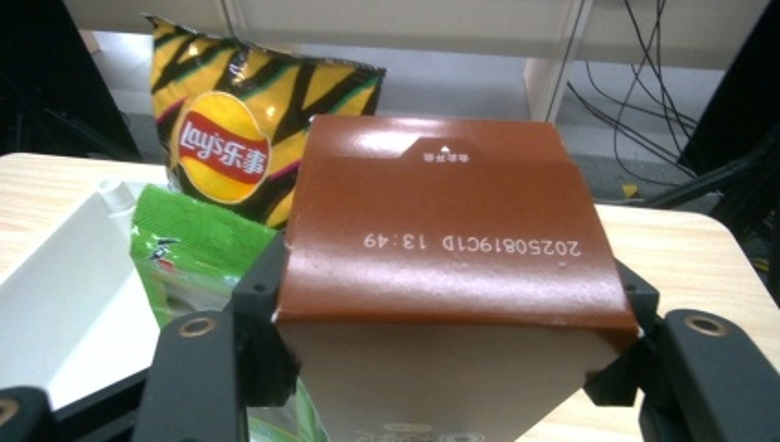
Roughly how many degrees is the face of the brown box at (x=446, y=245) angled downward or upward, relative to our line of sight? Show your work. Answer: Normal (right, down, forward): (0.02, -0.63, -0.78)
Result: up by 36 degrees
